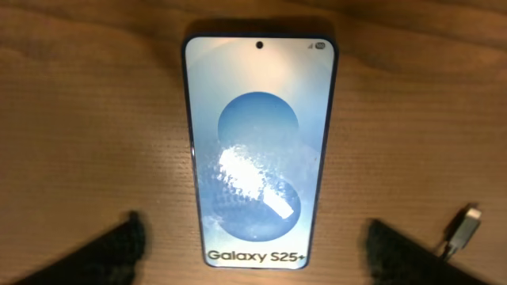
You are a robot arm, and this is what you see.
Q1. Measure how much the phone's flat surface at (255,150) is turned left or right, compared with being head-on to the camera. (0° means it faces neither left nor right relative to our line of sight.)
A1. 1° left

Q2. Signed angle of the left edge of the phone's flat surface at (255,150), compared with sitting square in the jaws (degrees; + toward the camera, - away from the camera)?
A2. -1

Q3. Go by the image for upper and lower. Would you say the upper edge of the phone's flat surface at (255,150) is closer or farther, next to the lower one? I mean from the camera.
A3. closer

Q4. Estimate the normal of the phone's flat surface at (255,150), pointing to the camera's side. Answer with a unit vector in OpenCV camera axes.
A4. [-0.02, 0.43, -0.90]

